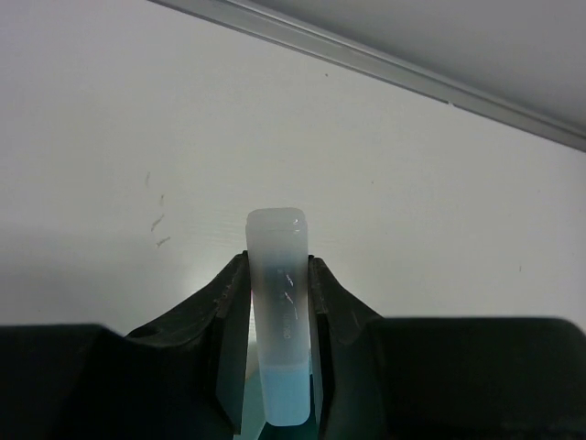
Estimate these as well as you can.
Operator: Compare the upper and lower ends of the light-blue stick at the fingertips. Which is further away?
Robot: the lower end
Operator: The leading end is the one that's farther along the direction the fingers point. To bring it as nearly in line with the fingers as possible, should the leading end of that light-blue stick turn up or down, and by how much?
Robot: turn it down by 56 degrees
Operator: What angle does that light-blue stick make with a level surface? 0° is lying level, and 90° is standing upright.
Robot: 23 degrees
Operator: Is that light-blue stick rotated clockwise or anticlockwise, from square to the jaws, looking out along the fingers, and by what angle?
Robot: anticlockwise by 4 degrees
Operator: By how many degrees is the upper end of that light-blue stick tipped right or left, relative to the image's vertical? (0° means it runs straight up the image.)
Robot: left by 5 degrees
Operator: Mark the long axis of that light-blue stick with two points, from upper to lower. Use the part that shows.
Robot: (273, 208) and (290, 426)
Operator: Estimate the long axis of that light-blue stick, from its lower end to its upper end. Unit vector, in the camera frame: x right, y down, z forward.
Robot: (-0.06, -0.96, -0.27)
